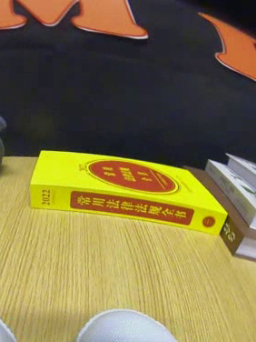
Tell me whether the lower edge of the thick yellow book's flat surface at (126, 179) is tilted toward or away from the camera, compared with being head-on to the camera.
toward
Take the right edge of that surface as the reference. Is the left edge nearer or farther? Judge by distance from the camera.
nearer
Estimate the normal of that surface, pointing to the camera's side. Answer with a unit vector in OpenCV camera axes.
x=0.17, y=-0.93, z=-0.33
